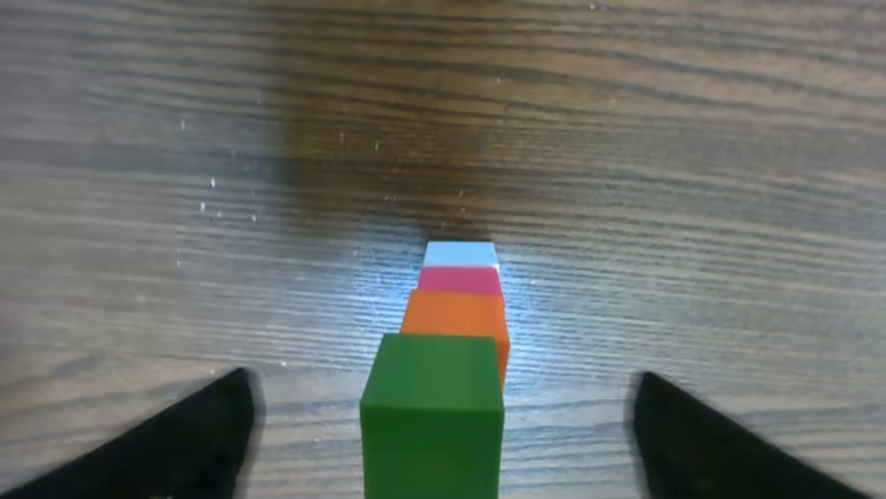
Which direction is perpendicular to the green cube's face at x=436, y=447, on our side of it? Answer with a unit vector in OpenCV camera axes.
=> [-0.06, 0.27, -0.96]
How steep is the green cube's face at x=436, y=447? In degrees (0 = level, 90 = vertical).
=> 2°
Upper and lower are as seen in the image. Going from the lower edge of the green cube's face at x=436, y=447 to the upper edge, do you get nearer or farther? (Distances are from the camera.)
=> nearer
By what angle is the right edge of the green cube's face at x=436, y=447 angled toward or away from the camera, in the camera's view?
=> 5° toward the camera
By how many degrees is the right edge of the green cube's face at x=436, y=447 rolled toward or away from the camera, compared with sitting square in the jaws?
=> 3° toward the camera
